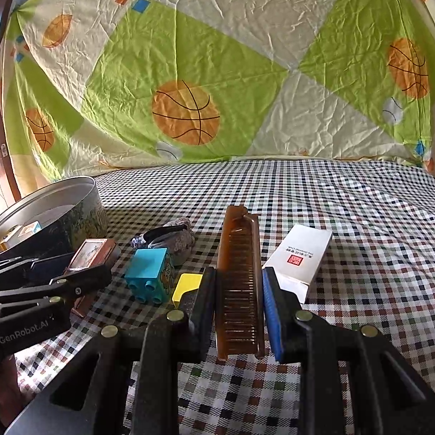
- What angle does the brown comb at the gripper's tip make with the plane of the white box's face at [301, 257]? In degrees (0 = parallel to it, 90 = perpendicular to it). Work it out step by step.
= Ends: upper [240, 205]; lower [238, 360]
Axis, lower to upper (right, down, forward): [0.08, -0.75, 0.66]
Other normal: [-0.12, -0.86, -0.50]
Result: 18 degrees
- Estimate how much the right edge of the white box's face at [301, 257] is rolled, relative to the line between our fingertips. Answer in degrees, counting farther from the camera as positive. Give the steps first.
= Normal (right, down, forward): [-0.12, -0.86, -0.50]
Line between the fingertips: [1.00, 0.00, -0.09]
Result: -5
